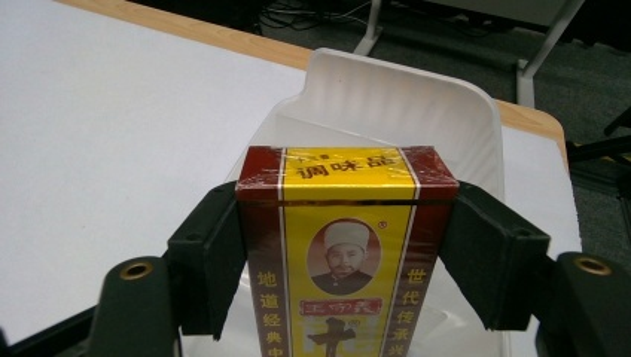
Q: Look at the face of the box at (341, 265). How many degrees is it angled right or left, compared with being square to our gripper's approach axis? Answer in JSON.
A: {"direction": "none", "degrees": 0}
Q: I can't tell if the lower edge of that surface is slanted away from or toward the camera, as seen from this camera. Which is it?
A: Away.
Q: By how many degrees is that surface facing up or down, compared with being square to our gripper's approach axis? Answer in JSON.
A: {"direction": "down", "degrees": 11}
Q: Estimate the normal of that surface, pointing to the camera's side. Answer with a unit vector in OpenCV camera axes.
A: [0.01, 0.49, -0.87]
